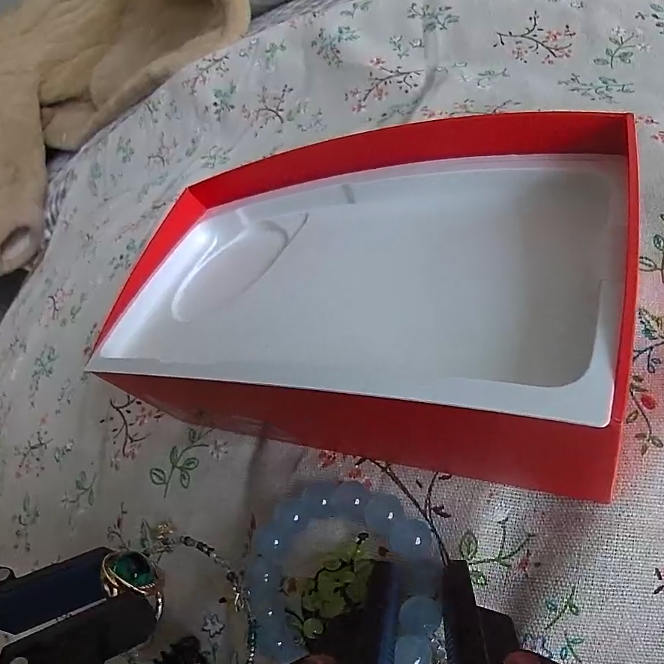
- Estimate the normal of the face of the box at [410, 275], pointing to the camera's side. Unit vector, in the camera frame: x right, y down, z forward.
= x=-0.52, y=-0.57, z=-0.64
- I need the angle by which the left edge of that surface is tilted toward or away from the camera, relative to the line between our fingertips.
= 22° away
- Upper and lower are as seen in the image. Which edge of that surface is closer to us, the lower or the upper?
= lower
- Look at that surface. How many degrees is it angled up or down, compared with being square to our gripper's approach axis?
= 38° up
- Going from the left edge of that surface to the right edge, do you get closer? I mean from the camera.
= yes
